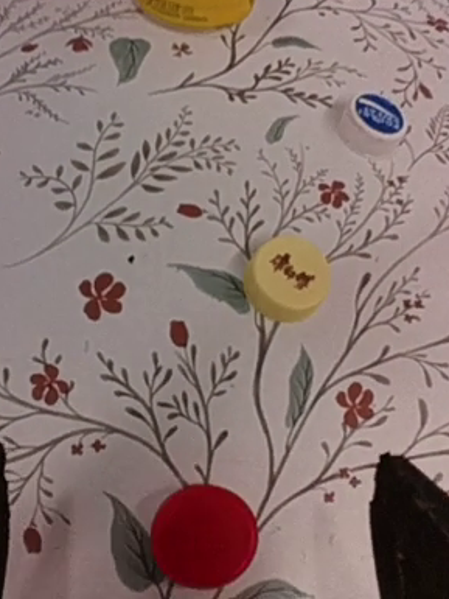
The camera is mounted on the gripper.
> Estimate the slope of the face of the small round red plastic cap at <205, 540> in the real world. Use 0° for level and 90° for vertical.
2 degrees
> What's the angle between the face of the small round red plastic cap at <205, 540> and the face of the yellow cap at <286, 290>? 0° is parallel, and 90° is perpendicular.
3 degrees
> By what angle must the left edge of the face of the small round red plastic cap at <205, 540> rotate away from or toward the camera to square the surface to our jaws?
Turn it away from the camera by 6 degrees
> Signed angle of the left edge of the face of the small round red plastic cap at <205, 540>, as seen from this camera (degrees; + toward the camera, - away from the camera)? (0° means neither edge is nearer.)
8
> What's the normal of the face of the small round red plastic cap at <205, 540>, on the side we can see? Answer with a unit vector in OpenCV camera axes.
[0.16, -0.40, -0.90]
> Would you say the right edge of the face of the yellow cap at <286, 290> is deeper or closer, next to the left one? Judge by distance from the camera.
Deeper
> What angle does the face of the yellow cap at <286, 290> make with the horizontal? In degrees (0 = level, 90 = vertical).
3 degrees
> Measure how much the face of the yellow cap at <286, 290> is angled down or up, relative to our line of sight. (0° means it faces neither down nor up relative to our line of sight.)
Up by 22 degrees
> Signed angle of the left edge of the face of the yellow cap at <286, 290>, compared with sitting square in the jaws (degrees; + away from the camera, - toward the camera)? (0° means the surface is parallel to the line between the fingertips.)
-7
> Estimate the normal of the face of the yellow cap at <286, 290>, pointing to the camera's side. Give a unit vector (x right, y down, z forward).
[0.17, -0.35, -0.92]
